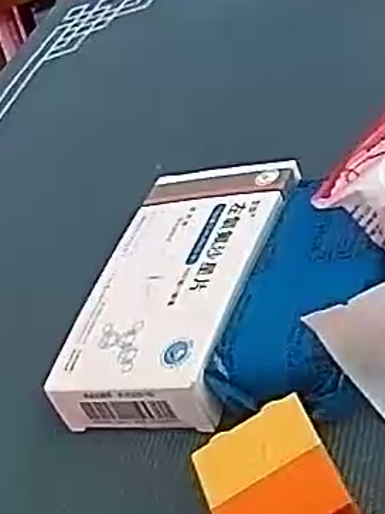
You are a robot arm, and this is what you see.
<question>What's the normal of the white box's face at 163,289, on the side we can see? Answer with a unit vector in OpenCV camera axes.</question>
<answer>(-0.41, -0.73, -0.55)</answer>
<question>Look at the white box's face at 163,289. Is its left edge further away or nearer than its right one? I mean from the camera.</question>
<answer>Further away.</answer>
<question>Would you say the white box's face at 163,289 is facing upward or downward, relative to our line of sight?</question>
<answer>Up.</answer>
